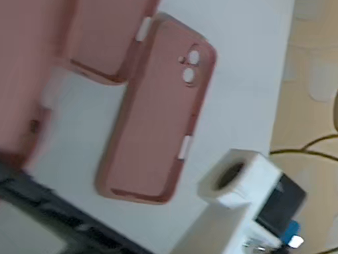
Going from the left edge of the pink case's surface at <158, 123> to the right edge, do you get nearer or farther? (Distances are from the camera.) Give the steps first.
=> Normal (right, down, forward): x=0.77, y=0.07, z=-0.63
Result: Farther.
